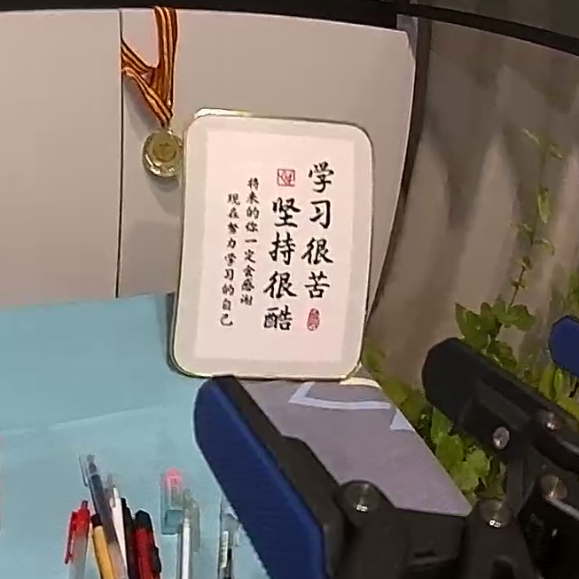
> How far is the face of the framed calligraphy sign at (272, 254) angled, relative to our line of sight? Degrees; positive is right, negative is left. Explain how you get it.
Normal (right, down, forward): [0.28, 0.09, -0.96]
Result: 14
